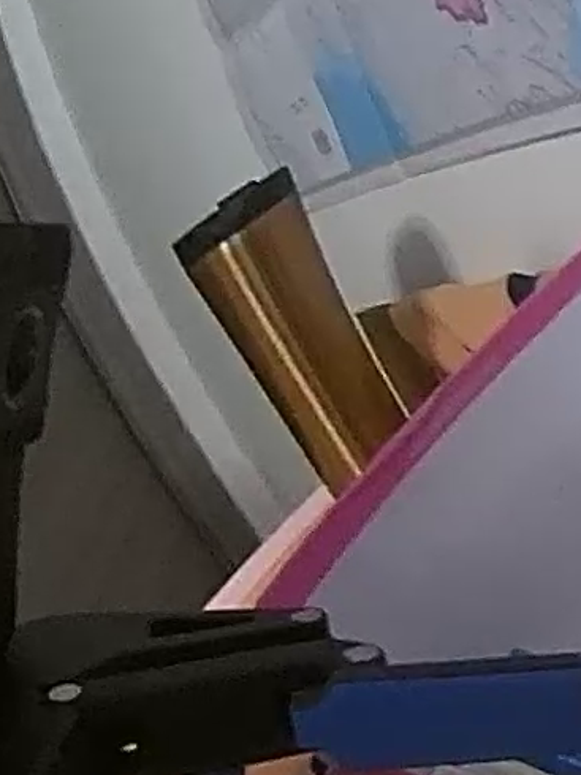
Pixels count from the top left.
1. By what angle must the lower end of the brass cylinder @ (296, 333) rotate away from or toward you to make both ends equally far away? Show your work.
Ends: lower (372, 467); upper (229, 195)
Axis, upper to lower (right, down, forward): (0.52, 0.81, 0.28)
Result: turn it 14 degrees toward me
